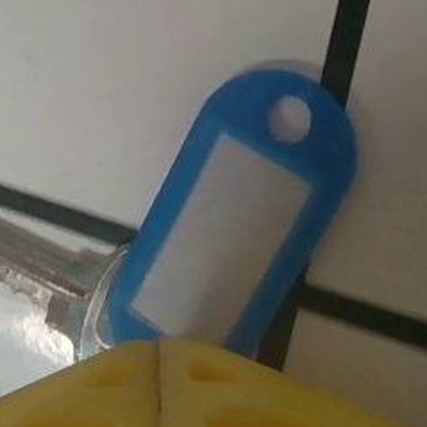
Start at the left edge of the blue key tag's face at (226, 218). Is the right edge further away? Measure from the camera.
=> no
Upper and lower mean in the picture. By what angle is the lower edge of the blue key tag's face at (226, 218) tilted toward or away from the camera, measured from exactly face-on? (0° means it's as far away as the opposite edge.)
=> 15 degrees away from the camera
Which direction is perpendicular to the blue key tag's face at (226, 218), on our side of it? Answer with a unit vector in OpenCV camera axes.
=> (-0.30, 0.24, -0.92)
